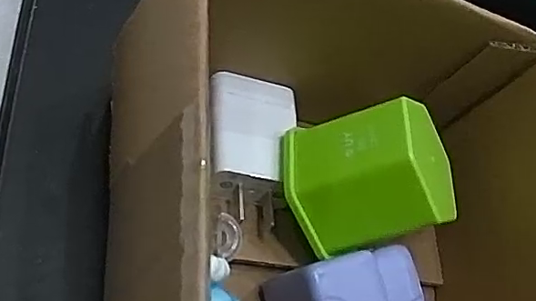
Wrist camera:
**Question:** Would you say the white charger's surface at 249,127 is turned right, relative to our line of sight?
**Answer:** yes

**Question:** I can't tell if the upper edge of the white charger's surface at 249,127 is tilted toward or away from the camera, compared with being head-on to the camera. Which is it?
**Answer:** away

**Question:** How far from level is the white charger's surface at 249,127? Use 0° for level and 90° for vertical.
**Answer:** 5 degrees

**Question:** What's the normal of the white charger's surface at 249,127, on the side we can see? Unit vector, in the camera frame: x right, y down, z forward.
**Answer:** [0.41, -0.48, -0.77]

